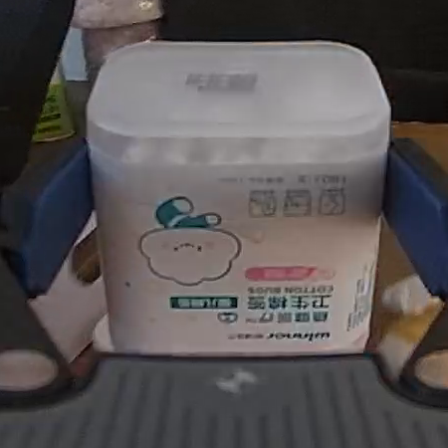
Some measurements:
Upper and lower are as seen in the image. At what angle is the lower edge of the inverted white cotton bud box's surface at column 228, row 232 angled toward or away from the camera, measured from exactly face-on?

Away by 31 degrees.

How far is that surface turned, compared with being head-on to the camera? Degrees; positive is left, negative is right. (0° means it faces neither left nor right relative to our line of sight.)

2

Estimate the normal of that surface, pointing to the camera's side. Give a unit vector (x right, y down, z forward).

x=-0.04, y=0.51, z=-0.86

